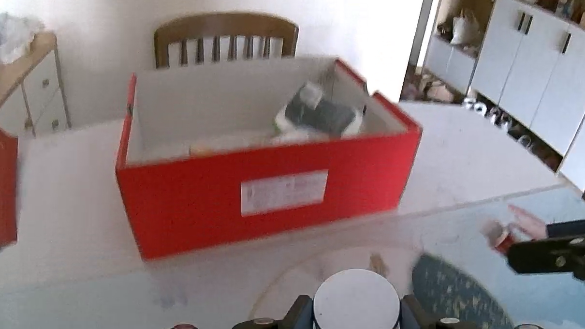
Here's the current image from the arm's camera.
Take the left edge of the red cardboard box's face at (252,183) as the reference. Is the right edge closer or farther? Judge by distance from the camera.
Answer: farther
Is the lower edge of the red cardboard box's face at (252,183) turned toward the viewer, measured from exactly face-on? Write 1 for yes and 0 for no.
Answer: 0
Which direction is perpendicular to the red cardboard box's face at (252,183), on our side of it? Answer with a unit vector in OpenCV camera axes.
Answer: [0.31, 0.60, -0.74]
